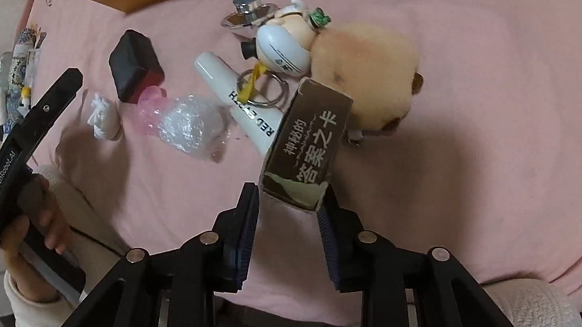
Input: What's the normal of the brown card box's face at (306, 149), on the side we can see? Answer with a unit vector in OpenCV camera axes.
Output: (0.08, 0.00, -1.00)
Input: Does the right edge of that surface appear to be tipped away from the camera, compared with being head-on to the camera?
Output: yes
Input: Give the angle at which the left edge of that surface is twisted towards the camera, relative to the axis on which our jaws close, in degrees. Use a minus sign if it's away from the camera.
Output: 3
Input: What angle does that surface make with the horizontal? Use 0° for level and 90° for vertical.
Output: 24 deg
